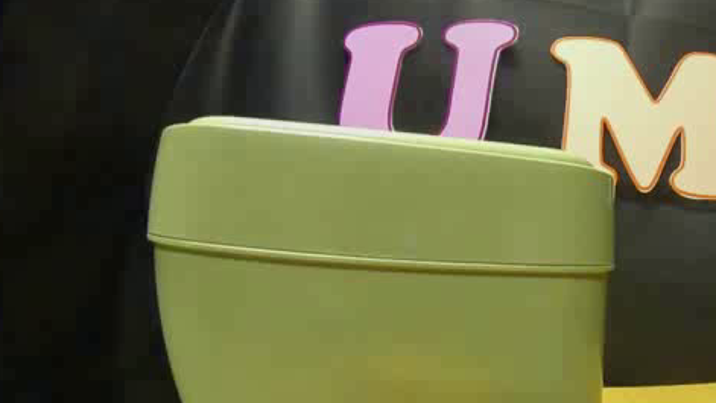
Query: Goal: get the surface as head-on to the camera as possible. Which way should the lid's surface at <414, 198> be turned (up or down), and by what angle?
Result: Turn it down by 1°.
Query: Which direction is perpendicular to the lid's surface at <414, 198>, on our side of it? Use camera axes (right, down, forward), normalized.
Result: (-0.13, -0.01, -0.99)
